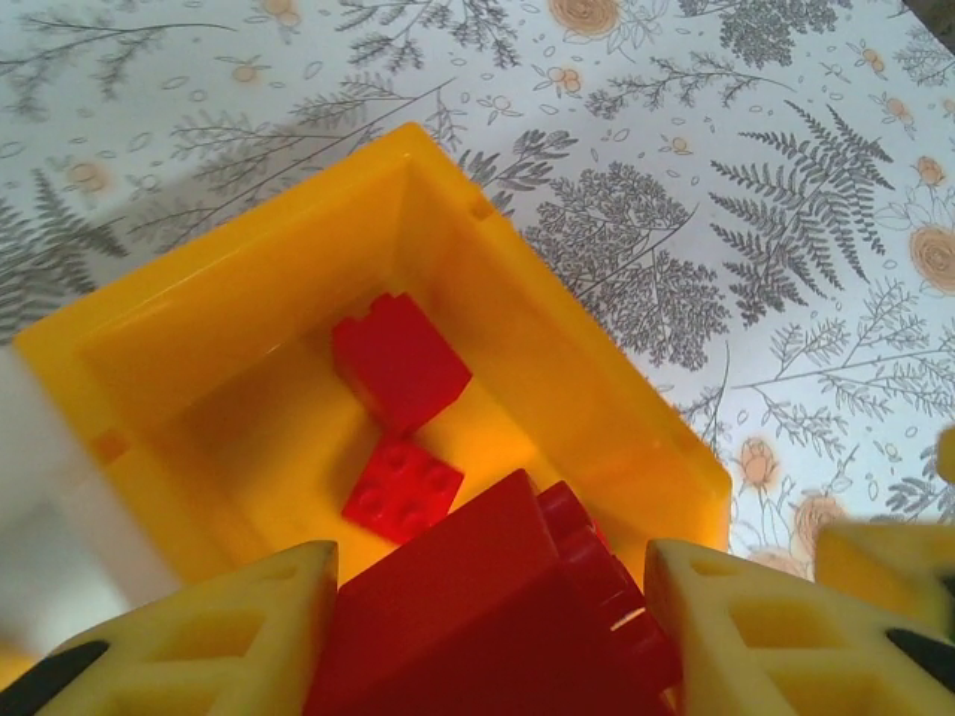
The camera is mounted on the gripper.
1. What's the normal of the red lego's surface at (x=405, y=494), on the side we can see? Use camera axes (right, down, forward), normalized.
(0.20, -0.31, -0.93)
